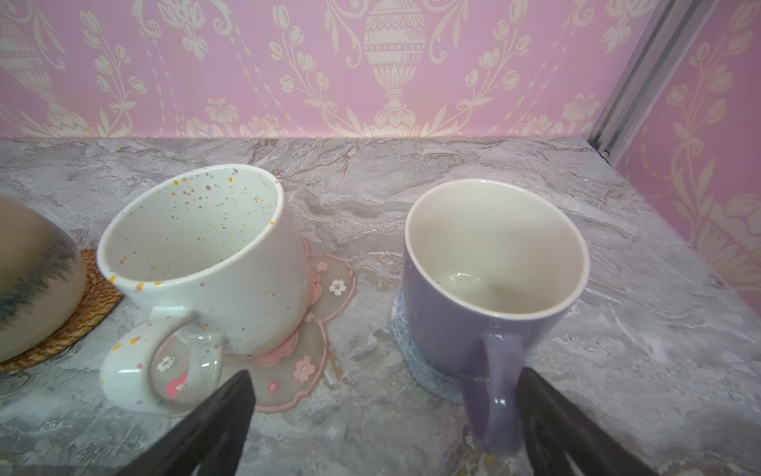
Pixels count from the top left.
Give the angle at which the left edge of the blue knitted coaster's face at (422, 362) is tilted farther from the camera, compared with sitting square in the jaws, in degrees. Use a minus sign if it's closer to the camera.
6

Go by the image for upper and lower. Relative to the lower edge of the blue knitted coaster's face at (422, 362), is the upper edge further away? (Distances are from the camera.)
Yes

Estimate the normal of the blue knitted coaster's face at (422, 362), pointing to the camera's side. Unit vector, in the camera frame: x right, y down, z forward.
x=-0.11, y=-0.69, z=-0.72

